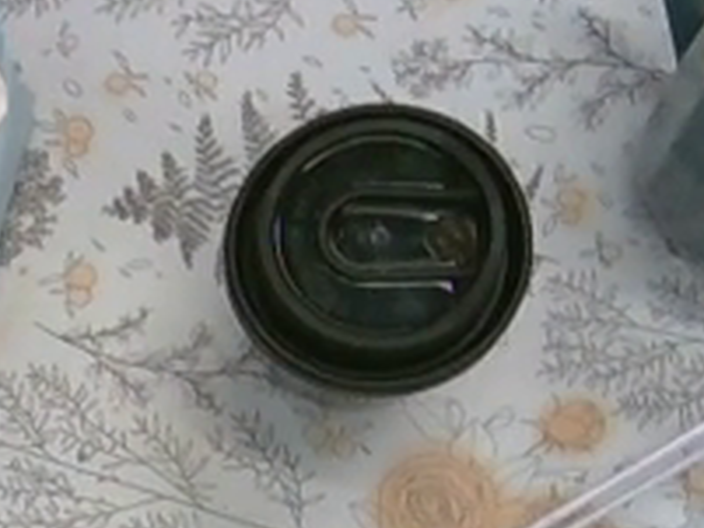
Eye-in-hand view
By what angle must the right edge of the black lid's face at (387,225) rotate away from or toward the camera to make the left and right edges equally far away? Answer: Turn it 7 degrees toward the camera
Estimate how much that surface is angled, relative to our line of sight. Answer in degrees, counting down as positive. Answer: -17
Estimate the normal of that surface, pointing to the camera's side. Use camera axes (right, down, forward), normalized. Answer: (0.10, -0.26, -0.96)
